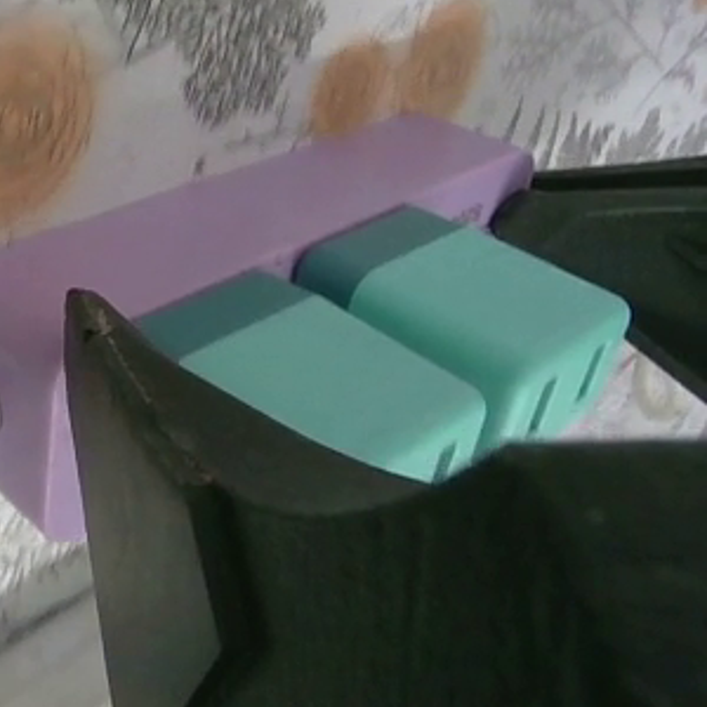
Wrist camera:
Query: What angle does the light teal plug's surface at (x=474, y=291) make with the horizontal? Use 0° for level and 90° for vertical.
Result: 88 degrees
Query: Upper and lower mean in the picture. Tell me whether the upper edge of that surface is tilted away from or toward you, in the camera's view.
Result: away
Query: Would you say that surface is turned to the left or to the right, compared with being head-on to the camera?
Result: right
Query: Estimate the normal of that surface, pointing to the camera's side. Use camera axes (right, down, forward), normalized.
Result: x=0.23, y=-0.80, z=-0.56
